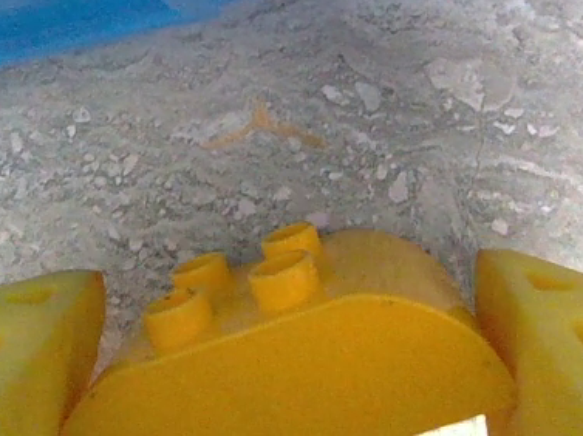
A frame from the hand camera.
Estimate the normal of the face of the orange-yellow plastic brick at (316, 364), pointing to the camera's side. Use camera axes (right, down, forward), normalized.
(-0.02, 0.27, -0.96)

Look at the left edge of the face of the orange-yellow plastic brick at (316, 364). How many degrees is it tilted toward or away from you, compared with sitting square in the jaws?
away from me by 3 deg

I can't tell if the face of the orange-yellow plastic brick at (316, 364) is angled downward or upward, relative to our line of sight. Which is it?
downward

